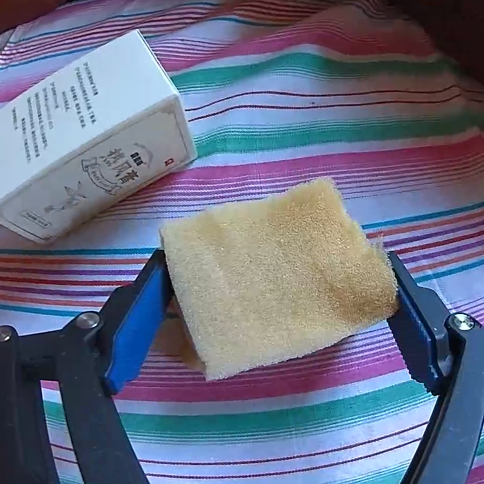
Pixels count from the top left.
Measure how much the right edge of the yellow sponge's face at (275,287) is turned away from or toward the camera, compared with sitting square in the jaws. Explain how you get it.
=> Normal (right, down, forward): (-0.09, -0.27, -0.96)
Line between the fingertips: (1.00, 0.01, -0.10)
Result: 0°
